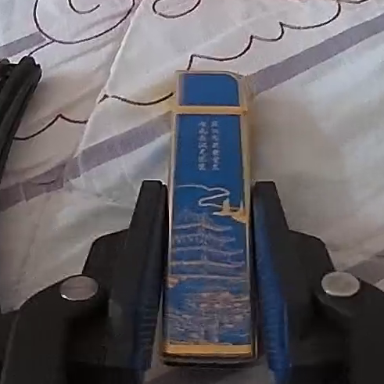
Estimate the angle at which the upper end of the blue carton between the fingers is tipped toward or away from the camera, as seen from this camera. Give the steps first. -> Ends: upper (208, 71); lower (208, 365)
Axis, lower to upper (right, down, forward): x=0.02, y=-0.82, z=0.57
Result: Away by 35°.
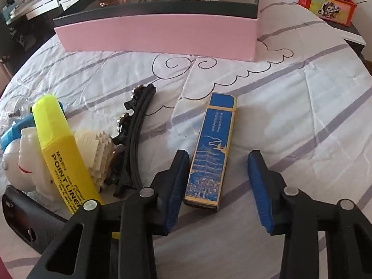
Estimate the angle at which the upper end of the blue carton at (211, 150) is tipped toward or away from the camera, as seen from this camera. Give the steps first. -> Ends: upper (223, 93); lower (199, 207)
Axis, lower to upper (right, down, forward): x=0.26, y=-0.87, z=0.41
Result: Away by 25°.
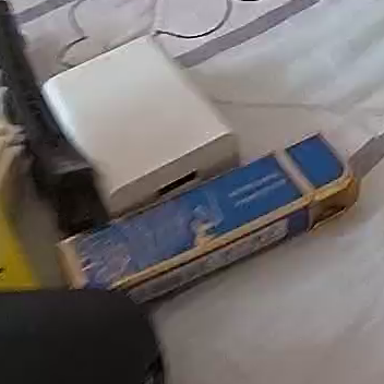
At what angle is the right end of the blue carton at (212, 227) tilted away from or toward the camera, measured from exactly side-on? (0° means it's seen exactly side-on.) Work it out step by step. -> Ends: right (347, 160); left (75, 288)
Axis, left to right (right, down, forward): x=0.89, y=-0.41, z=0.20
Result: Away by 12°.
